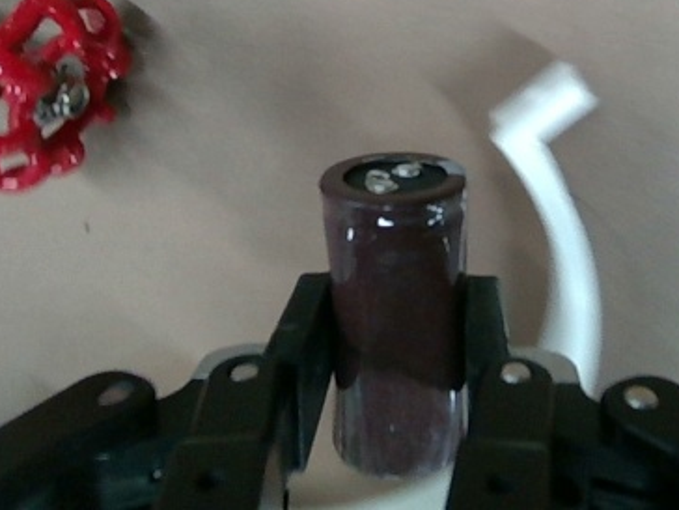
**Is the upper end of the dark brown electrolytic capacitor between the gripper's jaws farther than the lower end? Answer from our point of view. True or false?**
False

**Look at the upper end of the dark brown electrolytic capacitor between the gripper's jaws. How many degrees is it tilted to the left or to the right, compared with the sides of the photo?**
4° left

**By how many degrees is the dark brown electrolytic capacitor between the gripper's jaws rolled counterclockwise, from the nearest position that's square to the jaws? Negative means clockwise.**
2

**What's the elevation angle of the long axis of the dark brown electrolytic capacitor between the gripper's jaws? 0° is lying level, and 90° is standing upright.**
1°

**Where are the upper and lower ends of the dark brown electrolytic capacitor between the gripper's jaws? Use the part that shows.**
(387, 153) and (409, 478)

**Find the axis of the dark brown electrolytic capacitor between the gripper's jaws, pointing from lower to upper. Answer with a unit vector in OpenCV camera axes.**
[-0.09, -0.92, -0.38]

